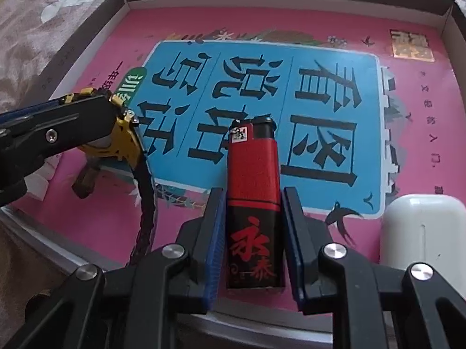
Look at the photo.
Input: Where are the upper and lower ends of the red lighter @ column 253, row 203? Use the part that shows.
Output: column 252, row 115 and column 254, row 289
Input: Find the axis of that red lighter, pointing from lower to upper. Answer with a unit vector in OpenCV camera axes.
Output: x=0.03, y=-0.89, z=0.45
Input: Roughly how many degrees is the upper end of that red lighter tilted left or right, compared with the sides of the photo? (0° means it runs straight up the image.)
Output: 1° left
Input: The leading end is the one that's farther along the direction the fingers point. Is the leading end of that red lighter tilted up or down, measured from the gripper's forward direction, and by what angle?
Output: 38° up
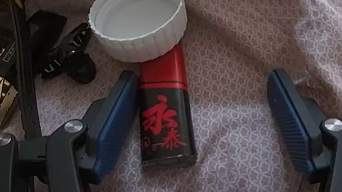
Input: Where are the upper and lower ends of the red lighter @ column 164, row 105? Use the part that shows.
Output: column 162, row 43 and column 168, row 166
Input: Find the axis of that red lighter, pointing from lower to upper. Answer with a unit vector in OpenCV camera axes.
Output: x=-0.05, y=-0.92, z=0.40
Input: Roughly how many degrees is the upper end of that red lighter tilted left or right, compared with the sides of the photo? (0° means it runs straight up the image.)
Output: 3° left
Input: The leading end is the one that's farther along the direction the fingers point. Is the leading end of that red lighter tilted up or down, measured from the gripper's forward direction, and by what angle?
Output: 33° up
